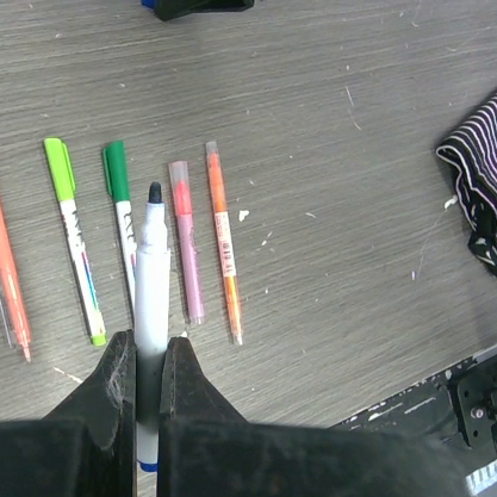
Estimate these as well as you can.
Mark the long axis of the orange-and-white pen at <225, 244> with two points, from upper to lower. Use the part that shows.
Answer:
<210, 141> and <239, 345>
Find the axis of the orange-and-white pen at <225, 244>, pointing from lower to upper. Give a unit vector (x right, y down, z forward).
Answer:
x=-0.14, y=-0.99, z=0.00
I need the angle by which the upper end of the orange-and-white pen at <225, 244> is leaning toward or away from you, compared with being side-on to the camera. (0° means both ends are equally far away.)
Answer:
Away from me by 1°.
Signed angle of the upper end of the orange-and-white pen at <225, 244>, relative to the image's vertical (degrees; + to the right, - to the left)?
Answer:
-8
